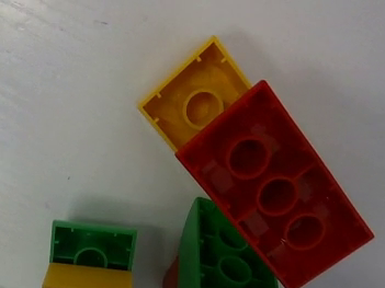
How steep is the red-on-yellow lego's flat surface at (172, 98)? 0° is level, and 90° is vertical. 4°
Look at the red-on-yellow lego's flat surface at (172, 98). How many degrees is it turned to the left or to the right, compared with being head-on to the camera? 9° to the right
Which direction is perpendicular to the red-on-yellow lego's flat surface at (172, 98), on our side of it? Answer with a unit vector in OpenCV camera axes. x=0.20, y=0.11, z=-0.97
